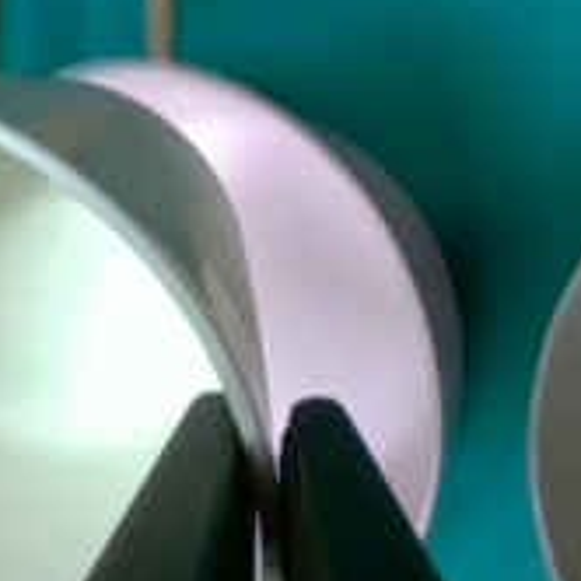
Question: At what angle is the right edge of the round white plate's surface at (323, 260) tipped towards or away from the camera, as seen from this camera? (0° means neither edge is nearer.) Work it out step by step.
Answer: Normal (right, down, forward): x=-0.58, y=0.32, z=-0.75
Result: towards the camera by 36°

